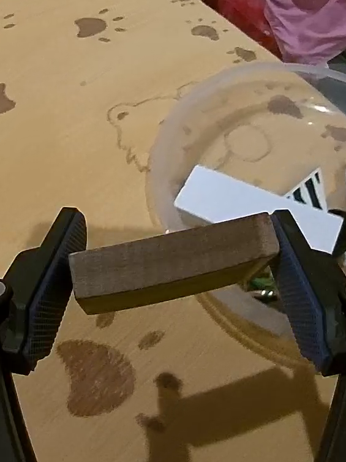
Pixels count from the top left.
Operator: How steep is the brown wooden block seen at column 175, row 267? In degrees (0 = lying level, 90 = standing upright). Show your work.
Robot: Ends: left column 73, row 289; right column 276, row 237
Axis, right to left (right, down, forward): [-0.96, 0.23, -0.16]
Up: [0.06, -0.49, -0.87]
Result: 2 degrees.
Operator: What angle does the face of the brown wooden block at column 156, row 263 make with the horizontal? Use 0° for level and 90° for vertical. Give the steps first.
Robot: Normal (right, down, forward): [0.07, -0.35, -0.94]
Up: [0.06, -0.49, -0.87]
Result: 9 degrees.
